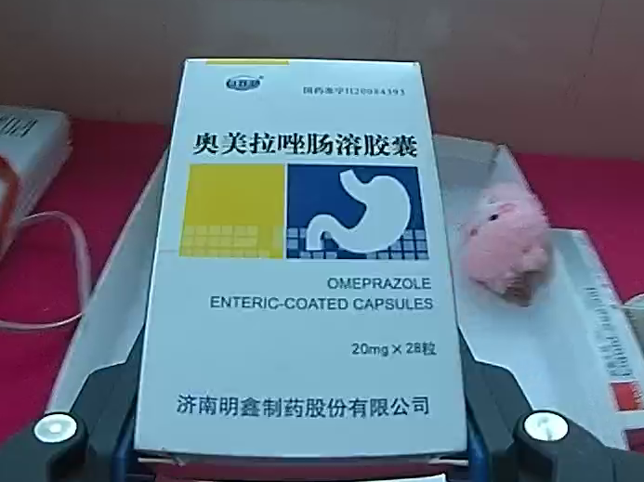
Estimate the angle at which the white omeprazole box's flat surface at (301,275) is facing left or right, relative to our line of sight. right by 2 degrees
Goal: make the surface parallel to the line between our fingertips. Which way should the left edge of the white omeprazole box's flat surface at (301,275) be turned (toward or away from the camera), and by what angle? 0 degrees
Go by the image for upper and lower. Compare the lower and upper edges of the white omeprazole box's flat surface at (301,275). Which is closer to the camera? lower
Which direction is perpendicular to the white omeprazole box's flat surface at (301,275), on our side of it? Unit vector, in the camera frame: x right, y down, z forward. (0.06, -0.44, -0.89)
